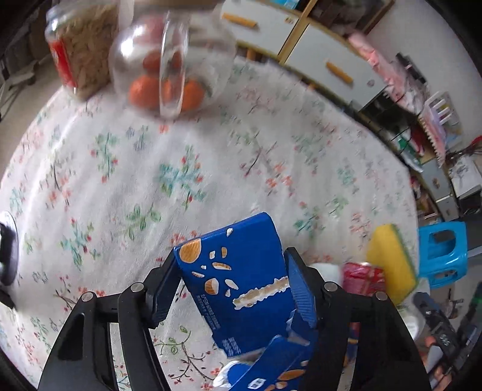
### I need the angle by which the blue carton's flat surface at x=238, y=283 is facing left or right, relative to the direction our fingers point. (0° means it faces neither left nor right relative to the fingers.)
right by 2 degrees

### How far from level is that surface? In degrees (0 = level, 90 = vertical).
23 degrees

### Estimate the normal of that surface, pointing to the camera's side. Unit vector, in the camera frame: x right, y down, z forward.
x=0.08, y=-0.02, z=-1.00

